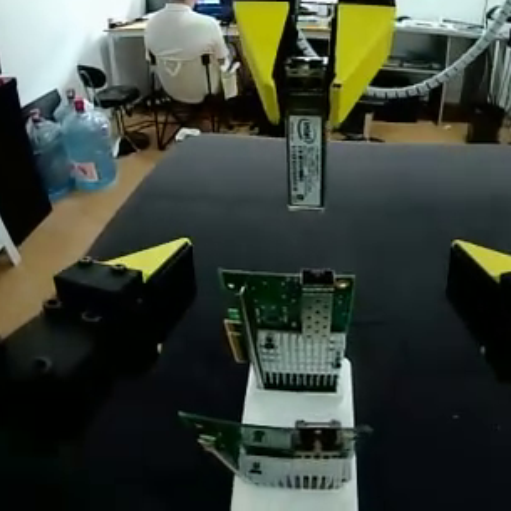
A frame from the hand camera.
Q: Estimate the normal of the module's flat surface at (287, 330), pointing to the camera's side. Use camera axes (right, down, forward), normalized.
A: [-0.17, 0.64, -0.75]
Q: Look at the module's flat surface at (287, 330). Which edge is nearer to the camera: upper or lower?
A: Upper
